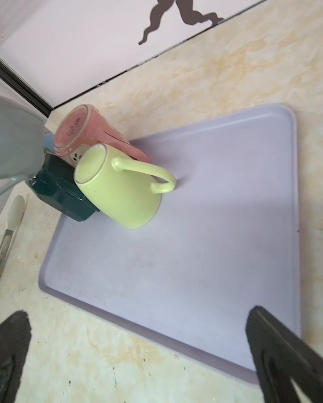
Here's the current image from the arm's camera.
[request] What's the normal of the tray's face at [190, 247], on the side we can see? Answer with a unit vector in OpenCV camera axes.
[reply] (-0.50, -0.44, -0.74)
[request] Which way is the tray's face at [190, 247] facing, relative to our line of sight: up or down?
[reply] Up
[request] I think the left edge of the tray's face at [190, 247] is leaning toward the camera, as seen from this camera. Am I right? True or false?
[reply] False
